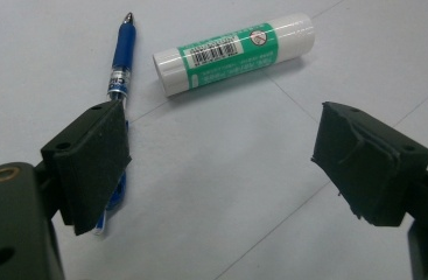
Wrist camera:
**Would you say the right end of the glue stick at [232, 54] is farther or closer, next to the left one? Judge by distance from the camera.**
Farther.

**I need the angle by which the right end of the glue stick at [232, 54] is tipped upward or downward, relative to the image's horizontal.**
17° upward.

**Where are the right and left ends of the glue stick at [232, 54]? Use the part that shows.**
[314, 30] and [159, 76]

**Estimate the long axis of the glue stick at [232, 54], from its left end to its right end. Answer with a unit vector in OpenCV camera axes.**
[0.93, -0.32, 0.18]

